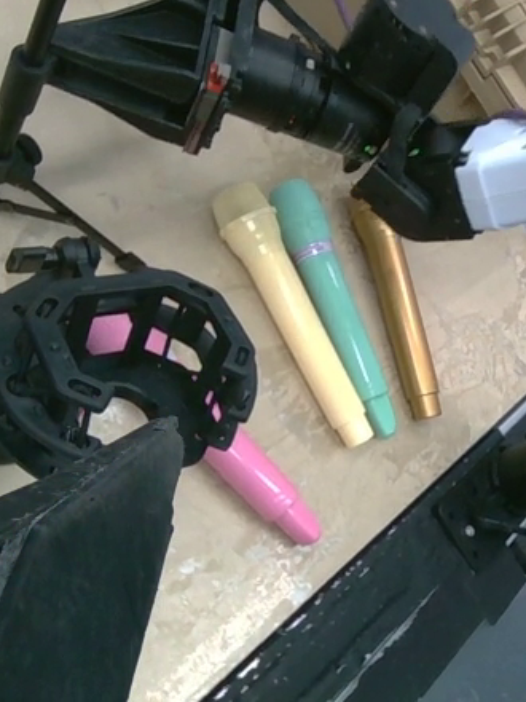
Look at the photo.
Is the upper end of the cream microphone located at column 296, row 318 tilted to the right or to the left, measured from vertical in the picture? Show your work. Ends: upper column 228, row 189; lower column 361, row 444
Result: Left
